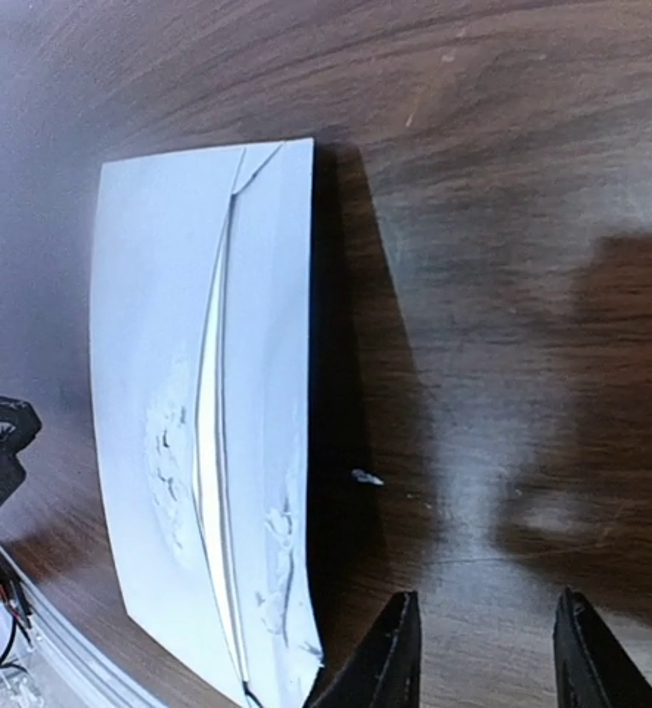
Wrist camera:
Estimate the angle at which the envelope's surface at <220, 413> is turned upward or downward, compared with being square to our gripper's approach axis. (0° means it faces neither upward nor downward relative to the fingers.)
upward by 17 degrees

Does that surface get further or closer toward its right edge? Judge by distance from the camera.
closer

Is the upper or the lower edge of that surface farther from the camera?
the lower edge

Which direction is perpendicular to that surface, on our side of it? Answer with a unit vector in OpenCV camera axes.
(-0.62, 0.12, -0.77)

